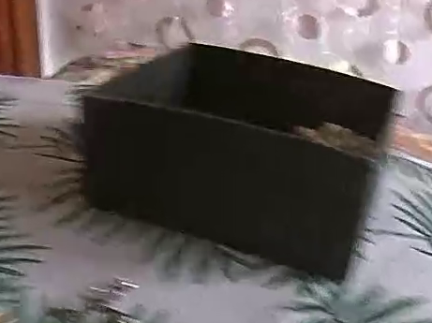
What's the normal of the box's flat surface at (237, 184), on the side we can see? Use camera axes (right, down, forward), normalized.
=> x=-0.36, y=0.36, z=-0.86
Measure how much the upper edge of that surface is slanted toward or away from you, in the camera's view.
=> 24 degrees toward.
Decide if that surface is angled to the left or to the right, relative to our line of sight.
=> Left.
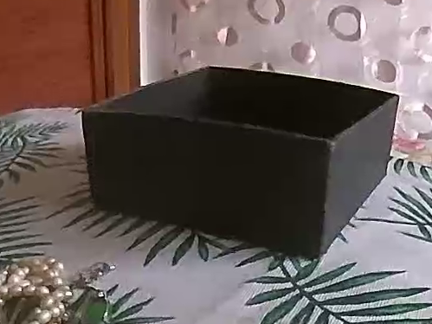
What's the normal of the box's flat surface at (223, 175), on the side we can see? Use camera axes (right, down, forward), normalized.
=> x=-0.48, y=0.31, z=-0.82
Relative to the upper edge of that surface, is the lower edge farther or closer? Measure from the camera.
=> Farther.
